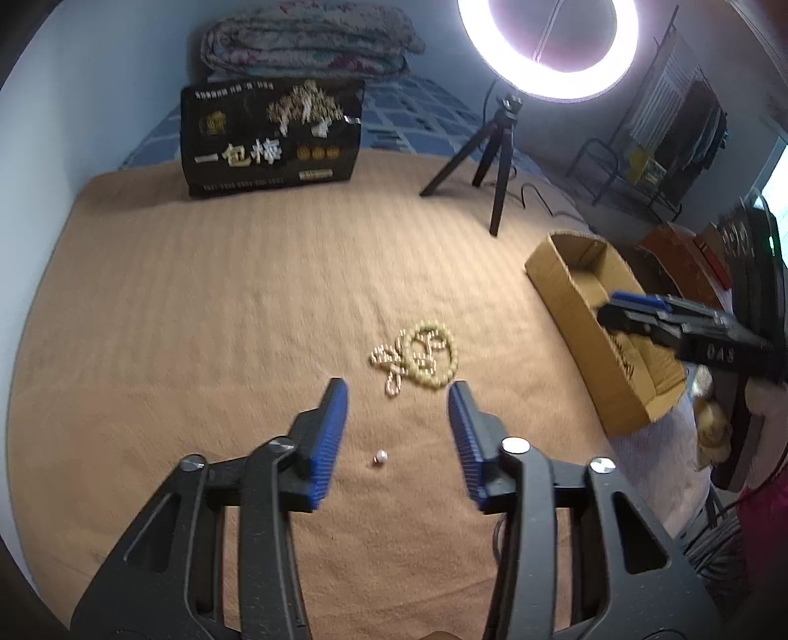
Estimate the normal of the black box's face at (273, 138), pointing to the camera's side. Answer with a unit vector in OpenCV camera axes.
[0.44, 0.63, -0.64]

